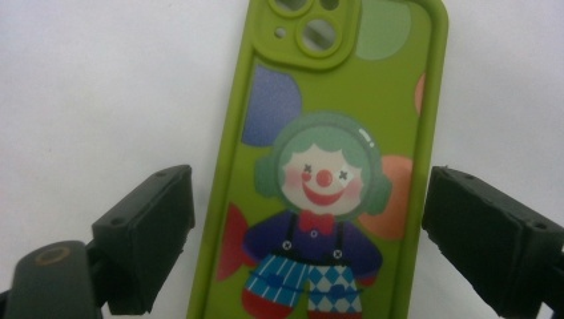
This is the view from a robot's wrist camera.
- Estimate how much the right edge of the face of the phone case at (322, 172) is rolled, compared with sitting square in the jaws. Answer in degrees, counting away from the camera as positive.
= -1
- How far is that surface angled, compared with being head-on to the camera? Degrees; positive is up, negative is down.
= 0
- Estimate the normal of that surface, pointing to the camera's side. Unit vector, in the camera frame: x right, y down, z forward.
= [-0.02, -0.04, -1.00]
